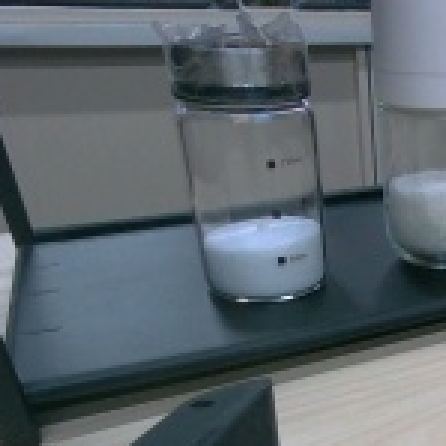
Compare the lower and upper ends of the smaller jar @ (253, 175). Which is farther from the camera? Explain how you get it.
Ends: upper (237, 34); lower (268, 302)
Axis, lower to upper (right, down, forward): [-0.10, -0.96, -0.25]
Result: the lower end
